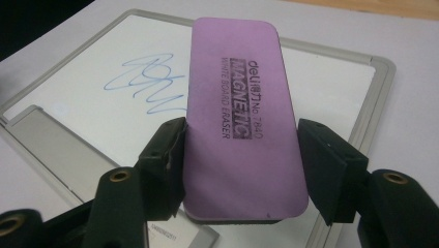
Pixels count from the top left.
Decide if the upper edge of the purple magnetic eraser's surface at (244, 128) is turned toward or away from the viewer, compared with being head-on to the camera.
Away.
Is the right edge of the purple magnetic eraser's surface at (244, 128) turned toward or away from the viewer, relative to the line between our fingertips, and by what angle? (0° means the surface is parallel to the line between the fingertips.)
Away by 3 deg.
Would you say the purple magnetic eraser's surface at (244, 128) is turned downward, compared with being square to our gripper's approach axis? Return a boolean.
False
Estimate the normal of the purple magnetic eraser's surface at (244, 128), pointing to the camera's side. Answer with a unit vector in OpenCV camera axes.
x=0.06, y=-0.44, z=-0.90
